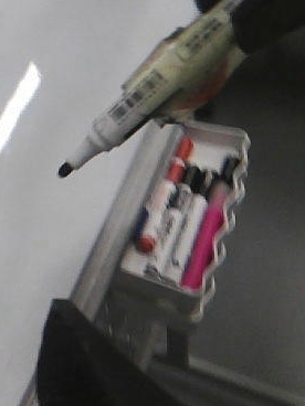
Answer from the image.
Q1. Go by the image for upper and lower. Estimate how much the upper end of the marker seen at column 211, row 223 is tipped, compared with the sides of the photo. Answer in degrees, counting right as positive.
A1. 17

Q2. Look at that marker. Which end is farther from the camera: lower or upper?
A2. upper

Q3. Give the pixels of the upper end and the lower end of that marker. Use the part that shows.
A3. column 231, row 156 and column 191, row 289

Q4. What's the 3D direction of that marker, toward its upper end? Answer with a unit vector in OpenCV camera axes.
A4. x=0.26, y=-0.71, z=0.66

